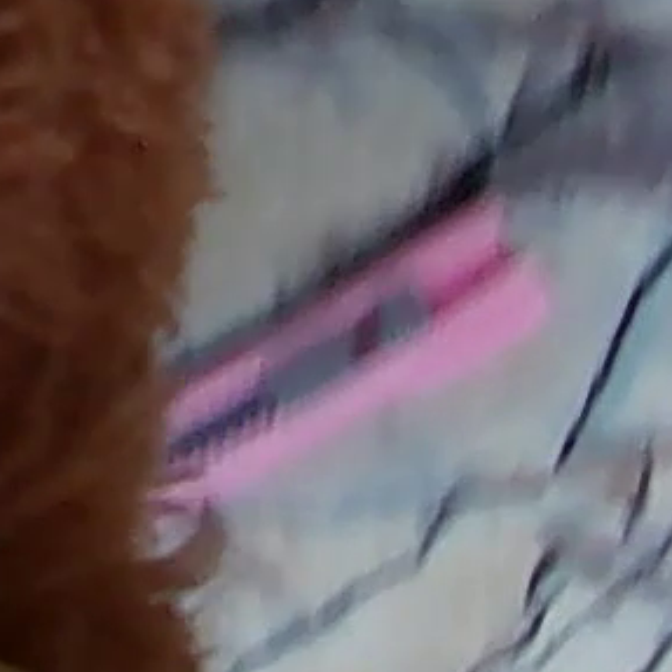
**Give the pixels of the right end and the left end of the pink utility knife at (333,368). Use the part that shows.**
(522,250) and (136,473)

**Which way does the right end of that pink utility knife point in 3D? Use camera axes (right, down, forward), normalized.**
x=0.85, y=-0.45, z=0.26

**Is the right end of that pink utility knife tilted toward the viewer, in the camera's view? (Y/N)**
N

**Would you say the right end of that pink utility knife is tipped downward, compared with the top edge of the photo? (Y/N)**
N

